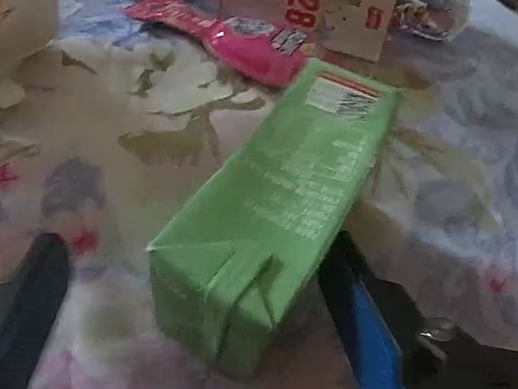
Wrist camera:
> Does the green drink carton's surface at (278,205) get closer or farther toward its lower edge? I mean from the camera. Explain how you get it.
Normal (right, down, forward): (0.09, -0.58, -0.81)
Result: Closer.
